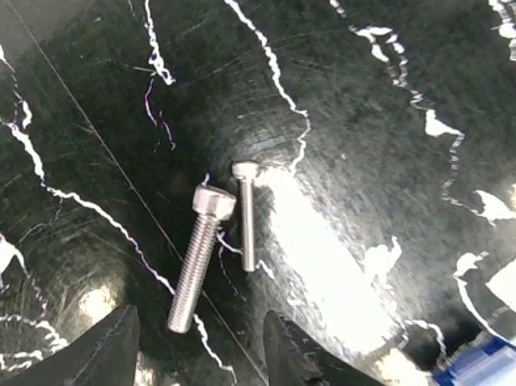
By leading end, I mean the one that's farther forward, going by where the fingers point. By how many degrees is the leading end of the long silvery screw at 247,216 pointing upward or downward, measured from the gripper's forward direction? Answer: Up by 55 degrees
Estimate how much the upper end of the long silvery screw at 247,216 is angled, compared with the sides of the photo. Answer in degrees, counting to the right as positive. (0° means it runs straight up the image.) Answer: -2
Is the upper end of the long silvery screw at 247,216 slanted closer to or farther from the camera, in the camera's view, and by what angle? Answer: Closer by 10 degrees
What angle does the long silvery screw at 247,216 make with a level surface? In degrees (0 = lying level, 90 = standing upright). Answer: 3 degrees
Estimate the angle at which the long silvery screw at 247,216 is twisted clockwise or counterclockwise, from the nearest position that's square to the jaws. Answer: CCW by 5 degrees
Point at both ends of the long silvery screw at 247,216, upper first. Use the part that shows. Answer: 245,161 and 249,271
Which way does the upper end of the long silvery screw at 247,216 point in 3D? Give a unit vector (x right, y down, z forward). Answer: [-0.04, -0.99, -0.13]
